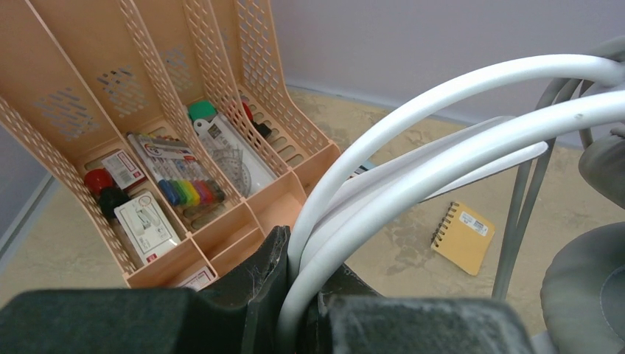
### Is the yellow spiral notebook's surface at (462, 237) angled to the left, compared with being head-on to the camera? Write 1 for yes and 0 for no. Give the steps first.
Normal (right, down, forward): x=0.13, y=-0.45, z=-0.88
Result: 0

